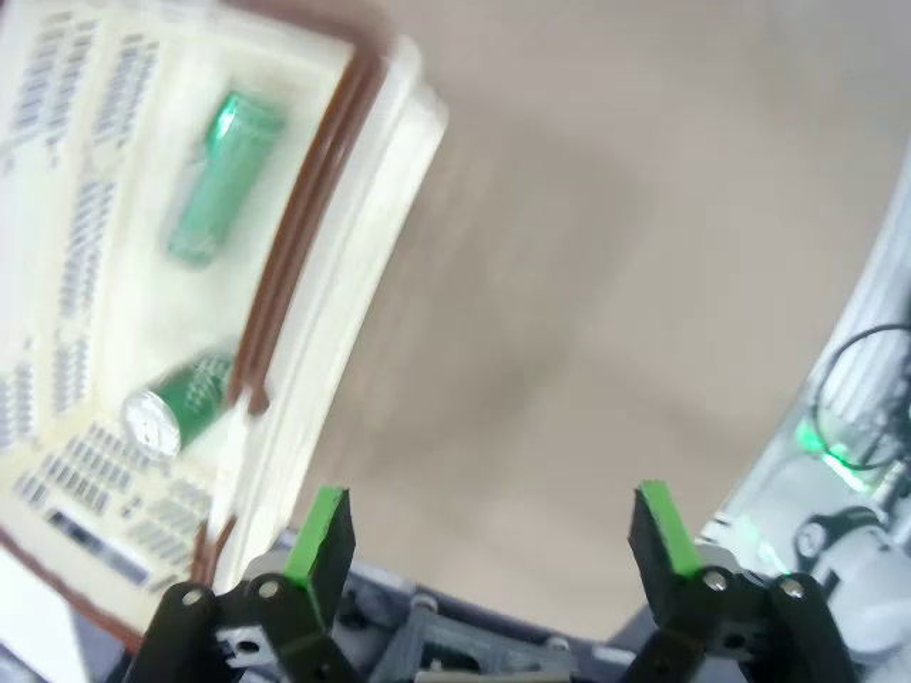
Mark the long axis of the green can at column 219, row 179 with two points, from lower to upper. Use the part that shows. column 186, row 264 and column 257, row 97
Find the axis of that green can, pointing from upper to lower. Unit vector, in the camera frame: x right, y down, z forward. (-0.51, 0.80, 0.33)
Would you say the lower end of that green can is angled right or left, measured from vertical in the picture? Left.
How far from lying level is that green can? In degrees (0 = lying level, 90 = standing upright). 2°.
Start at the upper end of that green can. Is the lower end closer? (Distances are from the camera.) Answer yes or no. No.
